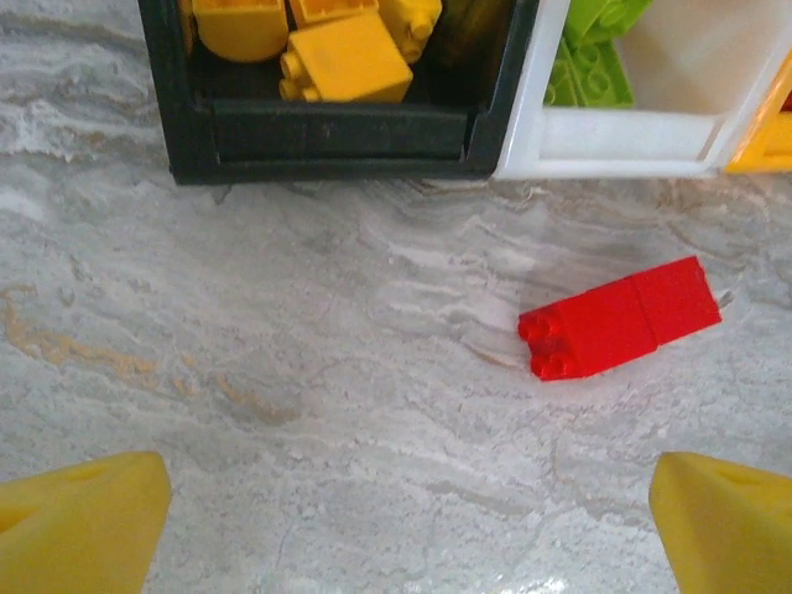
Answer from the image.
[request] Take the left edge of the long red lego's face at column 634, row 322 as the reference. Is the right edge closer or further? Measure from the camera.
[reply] Further.
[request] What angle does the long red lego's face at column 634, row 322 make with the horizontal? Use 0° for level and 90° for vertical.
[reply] 1°.
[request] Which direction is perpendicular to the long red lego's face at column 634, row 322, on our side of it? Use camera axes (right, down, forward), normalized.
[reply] (0.26, -0.19, -0.95)
